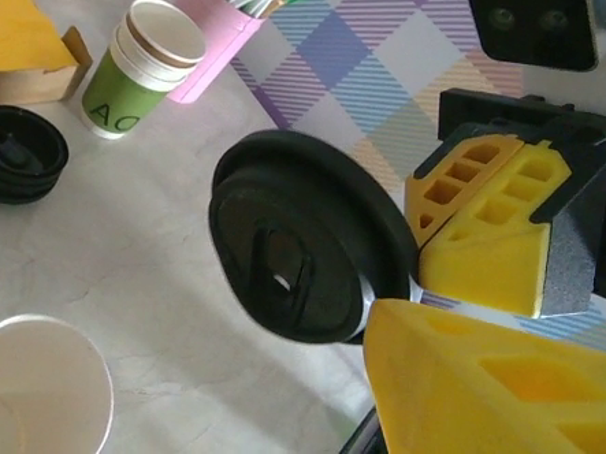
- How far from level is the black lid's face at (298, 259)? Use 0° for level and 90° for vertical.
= 76°.
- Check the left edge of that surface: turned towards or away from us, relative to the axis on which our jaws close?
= Away.
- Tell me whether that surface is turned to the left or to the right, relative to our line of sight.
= Left.
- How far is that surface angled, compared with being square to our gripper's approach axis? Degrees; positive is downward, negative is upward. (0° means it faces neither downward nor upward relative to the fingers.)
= 4
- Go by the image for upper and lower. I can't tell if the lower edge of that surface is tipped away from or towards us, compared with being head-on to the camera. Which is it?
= Away.
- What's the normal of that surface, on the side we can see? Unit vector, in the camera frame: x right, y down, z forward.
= [-0.56, 0.48, -0.68]
